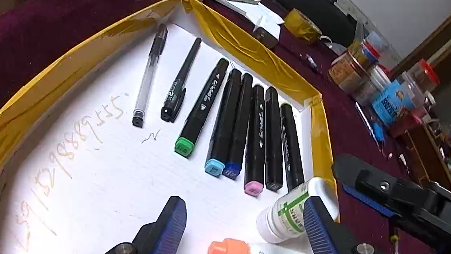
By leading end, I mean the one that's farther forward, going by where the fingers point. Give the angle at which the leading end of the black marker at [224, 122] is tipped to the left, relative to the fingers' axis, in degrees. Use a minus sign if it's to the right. -6
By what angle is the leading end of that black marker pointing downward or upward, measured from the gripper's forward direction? Up by 31°.
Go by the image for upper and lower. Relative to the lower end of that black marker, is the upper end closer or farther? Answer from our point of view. Farther.
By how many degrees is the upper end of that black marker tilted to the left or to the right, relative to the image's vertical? Right by 13°.
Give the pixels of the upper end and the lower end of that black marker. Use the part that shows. [236, 69] and [213, 175]
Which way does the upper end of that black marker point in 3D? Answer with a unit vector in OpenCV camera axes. (0.15, -0.68, 0.71)
